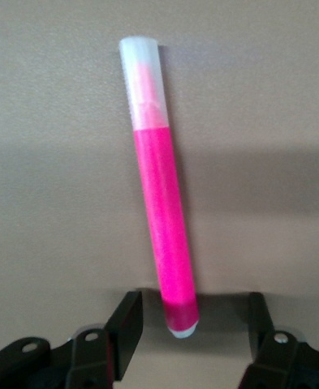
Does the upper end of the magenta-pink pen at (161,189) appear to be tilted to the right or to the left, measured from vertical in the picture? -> Left.
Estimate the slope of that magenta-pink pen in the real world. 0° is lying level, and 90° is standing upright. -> 3 degrees.
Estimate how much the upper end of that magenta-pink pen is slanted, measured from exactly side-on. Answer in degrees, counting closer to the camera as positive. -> 7
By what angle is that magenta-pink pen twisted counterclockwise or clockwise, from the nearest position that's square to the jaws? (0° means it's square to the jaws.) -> CCW by 6 degrees.
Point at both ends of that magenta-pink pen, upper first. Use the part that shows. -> (138,36) and (183,337)
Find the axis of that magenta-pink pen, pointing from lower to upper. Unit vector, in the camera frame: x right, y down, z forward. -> (-0.15, -0.98, -0.11)
